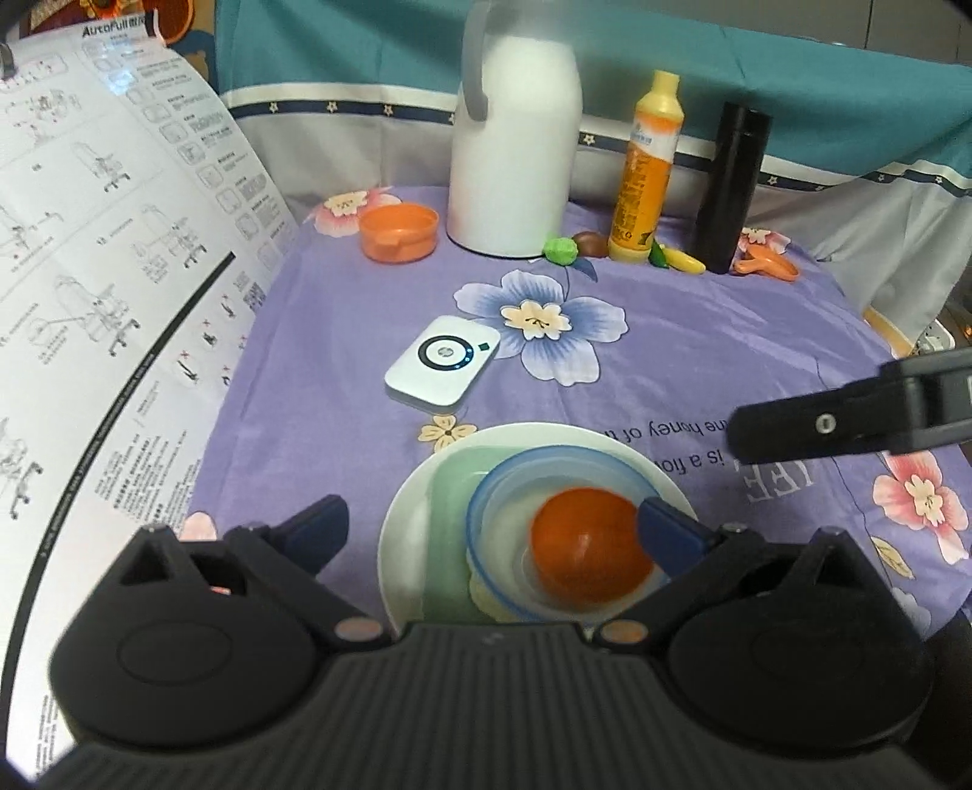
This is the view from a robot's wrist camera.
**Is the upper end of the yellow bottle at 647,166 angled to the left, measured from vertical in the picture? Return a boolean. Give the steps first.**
Ends: upper 666,71; lower 625,262
Result: false

